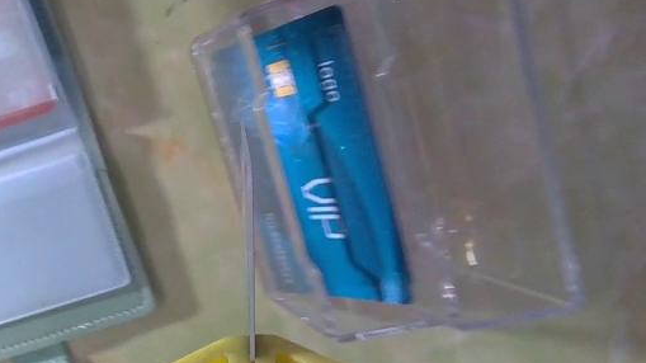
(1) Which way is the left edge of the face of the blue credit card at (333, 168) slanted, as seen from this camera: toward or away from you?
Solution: away
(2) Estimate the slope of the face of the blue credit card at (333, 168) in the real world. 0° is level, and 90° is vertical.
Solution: 44°
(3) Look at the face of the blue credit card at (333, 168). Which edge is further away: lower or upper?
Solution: lower
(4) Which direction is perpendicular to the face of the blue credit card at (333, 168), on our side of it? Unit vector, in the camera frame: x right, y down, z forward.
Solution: x=-0.53, y=0.33, z=-0.78
